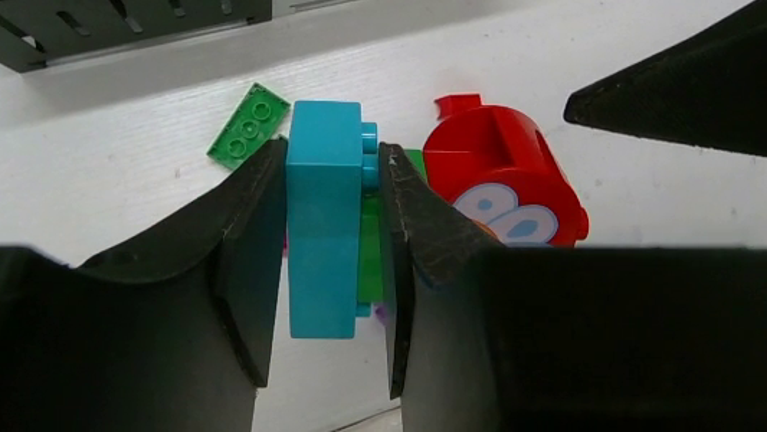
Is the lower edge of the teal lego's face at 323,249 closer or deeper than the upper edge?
deeper
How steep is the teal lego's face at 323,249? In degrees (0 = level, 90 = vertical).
39°
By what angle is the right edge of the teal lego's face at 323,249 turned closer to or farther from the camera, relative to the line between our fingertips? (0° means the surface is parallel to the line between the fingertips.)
1° farther
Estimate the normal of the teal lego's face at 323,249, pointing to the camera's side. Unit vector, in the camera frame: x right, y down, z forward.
x=0.05, y=0.63, z=-0.78
